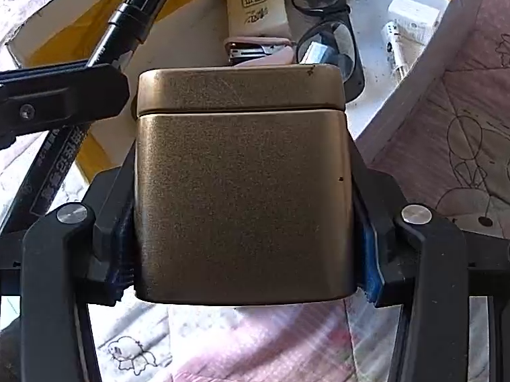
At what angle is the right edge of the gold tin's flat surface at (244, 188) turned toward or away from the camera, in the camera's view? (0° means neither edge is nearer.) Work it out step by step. Normal (right, down, forward): (0.00, -0.06, -1.00)
Result: 1° toward
